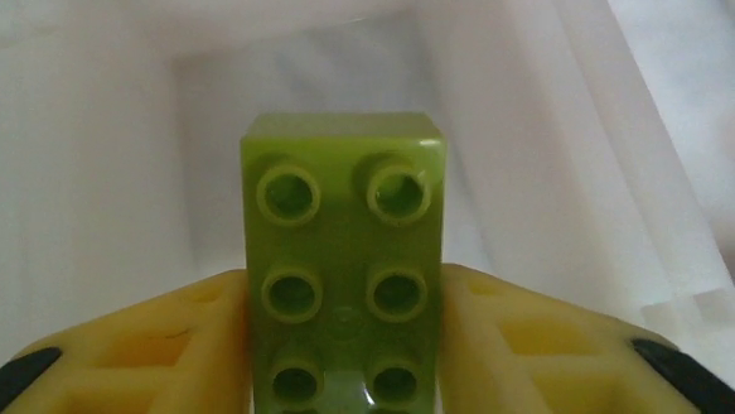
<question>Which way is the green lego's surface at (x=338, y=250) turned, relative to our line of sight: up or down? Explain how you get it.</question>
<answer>Normal (right, down, forward): (0.04, 0.35, -0.94)
Result: Down</answer>
